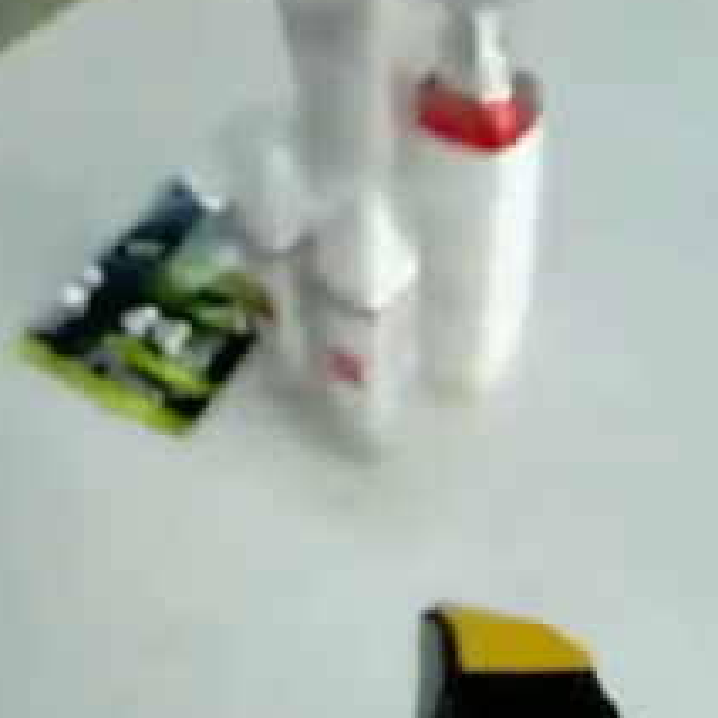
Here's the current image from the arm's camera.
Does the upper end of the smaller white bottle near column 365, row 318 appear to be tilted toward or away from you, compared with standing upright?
away

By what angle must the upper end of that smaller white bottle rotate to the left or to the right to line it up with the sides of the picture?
turn it right by 3 deg

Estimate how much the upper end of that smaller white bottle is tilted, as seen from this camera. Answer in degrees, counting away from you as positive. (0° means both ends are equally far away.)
-39

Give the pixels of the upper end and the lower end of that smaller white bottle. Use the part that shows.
column 353, row 181 and column 368, row 456

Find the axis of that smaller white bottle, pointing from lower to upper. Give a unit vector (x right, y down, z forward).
(-0.04, -0.76, -0.65)

